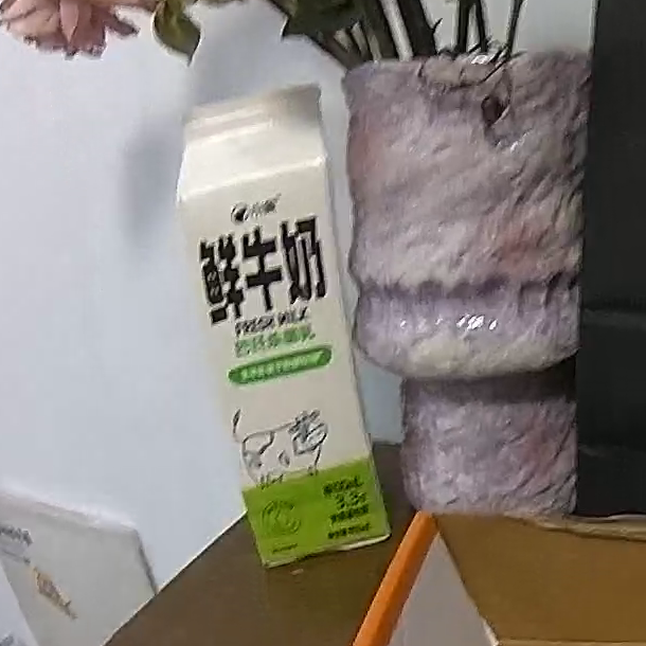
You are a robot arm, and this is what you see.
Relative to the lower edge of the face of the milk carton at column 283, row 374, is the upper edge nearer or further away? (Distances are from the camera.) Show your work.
Normal (right, down, forward): (-0.01, 0.25, -0.97)
Result: nearer
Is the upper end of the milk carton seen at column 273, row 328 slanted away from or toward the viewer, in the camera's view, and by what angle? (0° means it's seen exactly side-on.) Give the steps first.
Ends: upper column 241, row 96; lower column 329, row 558
Axis, lower to upper (right, down, forward): (-0.20, -0.95, -0.22)
Result: 13° toward
